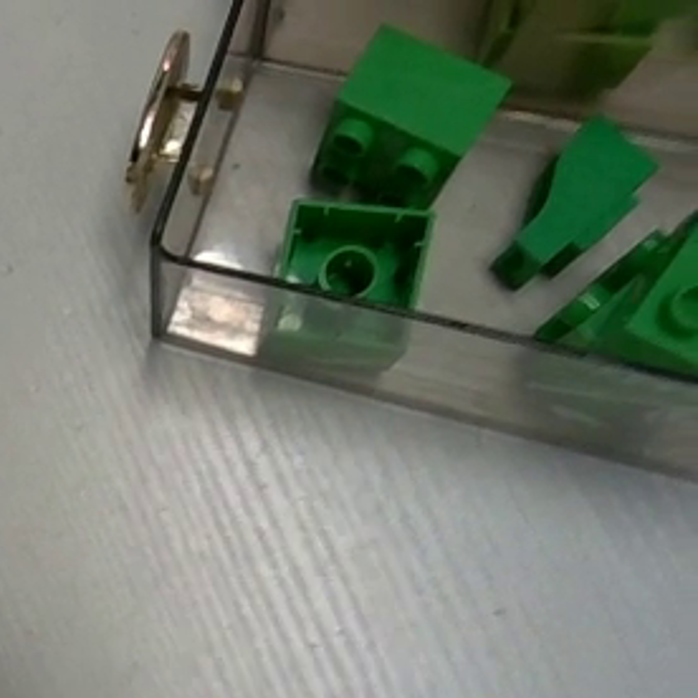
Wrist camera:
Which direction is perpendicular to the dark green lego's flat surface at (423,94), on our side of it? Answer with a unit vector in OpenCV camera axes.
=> [0.17, -0.30, -0.94]
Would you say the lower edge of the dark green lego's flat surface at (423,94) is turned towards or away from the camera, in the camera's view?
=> Towards
